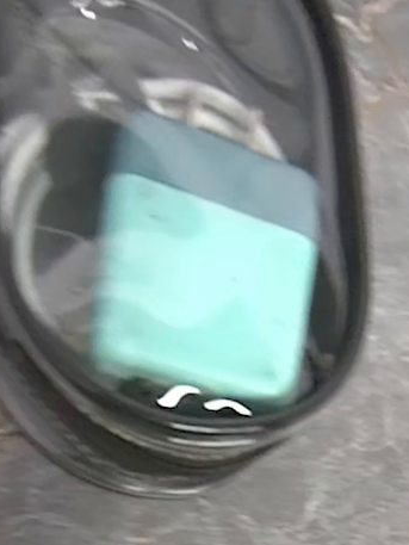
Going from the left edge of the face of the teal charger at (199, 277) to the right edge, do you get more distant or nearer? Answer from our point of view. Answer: more distant
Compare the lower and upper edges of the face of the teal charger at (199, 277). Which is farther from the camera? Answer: upper
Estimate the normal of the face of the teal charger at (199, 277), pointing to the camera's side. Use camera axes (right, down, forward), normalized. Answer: (0.26, -0.44, -0.86)
